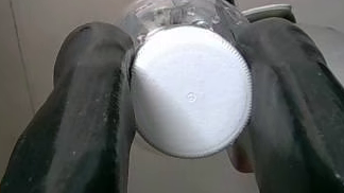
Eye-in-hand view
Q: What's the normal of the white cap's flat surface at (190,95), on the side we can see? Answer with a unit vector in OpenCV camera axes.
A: (-0.04, 0.27, -0.96)
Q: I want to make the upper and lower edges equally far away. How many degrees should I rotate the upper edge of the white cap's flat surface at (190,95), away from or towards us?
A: turn it 15° away from us
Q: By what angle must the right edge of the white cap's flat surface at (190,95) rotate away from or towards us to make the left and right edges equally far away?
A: 0°
